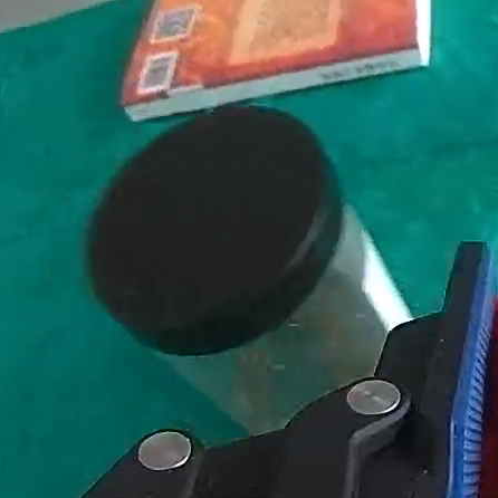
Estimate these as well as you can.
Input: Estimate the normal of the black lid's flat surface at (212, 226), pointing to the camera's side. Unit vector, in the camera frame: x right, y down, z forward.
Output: x=-0.40, y=-0.57, z=-0.72
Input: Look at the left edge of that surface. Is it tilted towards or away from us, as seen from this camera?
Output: away
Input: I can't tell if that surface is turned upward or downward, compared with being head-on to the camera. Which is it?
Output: up
